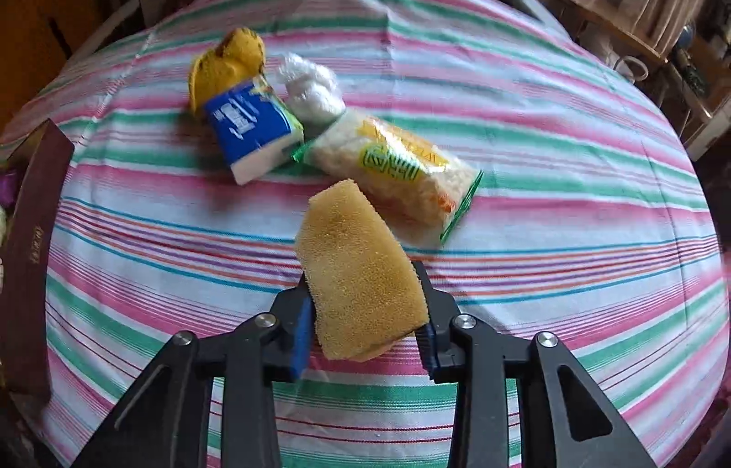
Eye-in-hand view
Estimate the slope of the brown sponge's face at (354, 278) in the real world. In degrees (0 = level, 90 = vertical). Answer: 19 degrees
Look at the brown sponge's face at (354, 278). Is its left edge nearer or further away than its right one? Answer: Further away
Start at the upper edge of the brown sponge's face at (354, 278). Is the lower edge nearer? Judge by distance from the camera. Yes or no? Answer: Yes
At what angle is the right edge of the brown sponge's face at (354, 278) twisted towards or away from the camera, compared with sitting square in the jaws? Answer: 17 degrees towards
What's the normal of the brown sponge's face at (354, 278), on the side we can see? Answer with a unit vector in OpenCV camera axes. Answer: x=-0.29, y=-0.29, z=-0.91
